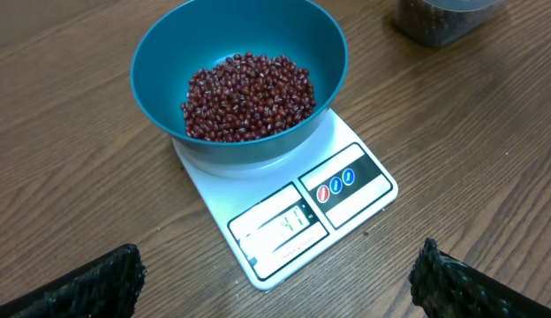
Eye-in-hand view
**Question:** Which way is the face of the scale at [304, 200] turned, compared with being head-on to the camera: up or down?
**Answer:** Up.

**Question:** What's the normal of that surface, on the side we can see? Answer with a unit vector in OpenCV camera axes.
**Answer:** x=-0.01, y=-0.40, z=-0.92

